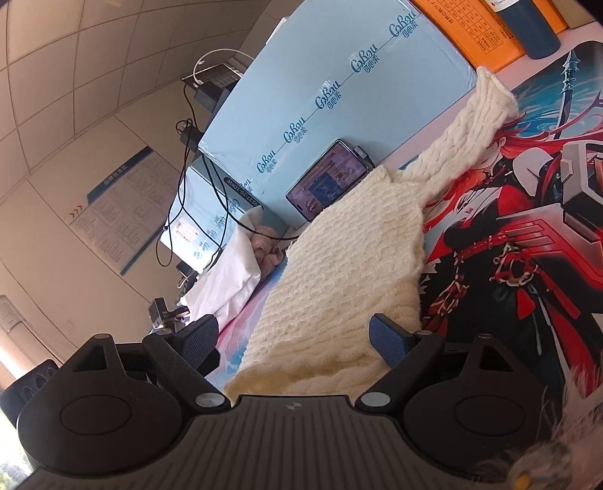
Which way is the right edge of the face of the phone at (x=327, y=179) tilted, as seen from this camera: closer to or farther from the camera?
Closer

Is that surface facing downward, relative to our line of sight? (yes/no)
Yes

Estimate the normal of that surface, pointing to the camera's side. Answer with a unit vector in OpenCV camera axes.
[-0.42, 0.47, -0.78]

